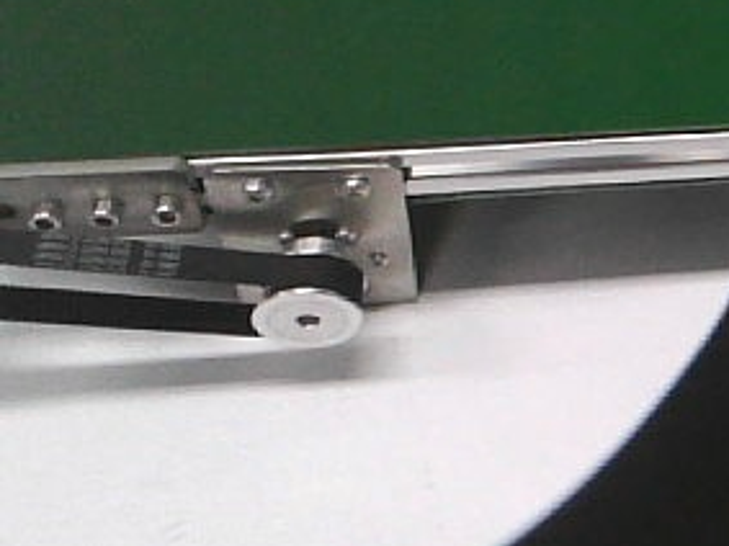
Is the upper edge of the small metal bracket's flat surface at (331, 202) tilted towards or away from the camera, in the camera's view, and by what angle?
51 degrees towards
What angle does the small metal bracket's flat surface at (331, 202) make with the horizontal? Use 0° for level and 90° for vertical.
87 degrees
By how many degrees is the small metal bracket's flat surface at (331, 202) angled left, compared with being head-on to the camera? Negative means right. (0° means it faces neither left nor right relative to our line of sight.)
4
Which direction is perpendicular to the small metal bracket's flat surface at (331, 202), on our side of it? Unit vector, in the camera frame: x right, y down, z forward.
[-0.02, 0.81, -0.59]
